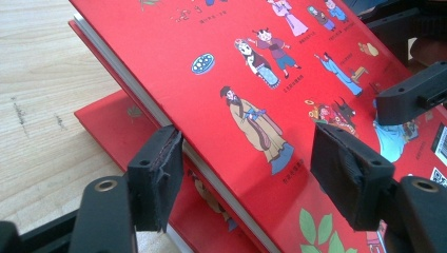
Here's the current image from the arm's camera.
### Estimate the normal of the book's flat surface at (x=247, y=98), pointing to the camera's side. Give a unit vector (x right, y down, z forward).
x=0.33, y=-0.36, z=-0.87

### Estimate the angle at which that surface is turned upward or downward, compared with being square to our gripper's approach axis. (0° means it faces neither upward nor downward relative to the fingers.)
up by 40 degrees

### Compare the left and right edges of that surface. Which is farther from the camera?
right

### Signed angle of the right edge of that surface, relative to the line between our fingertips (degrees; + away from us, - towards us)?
19

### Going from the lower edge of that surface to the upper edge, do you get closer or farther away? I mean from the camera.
farther away

